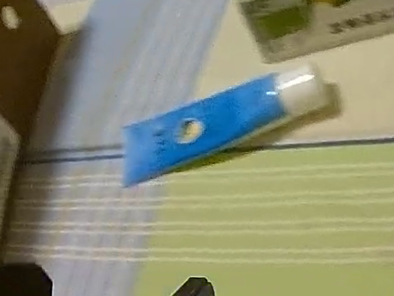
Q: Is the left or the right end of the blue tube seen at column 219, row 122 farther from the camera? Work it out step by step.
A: Ends: right column 324, row 80; left column 115, row 165
Axis, left to right (right, down, forward): x=0.80, y=-0.31, z=-0.51
Result: Left
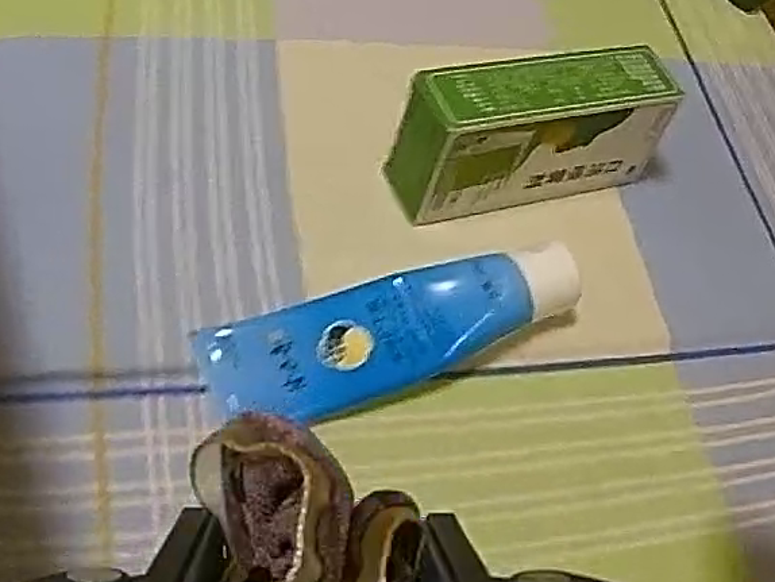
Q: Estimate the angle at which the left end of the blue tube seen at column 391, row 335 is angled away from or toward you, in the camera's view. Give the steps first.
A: Ends: left column 204, row 399; right column 576, row 269
Axis, right to left (right, down, forward): x=-0.92, y=0.31, z=-0.23
Result: 13 deg toward
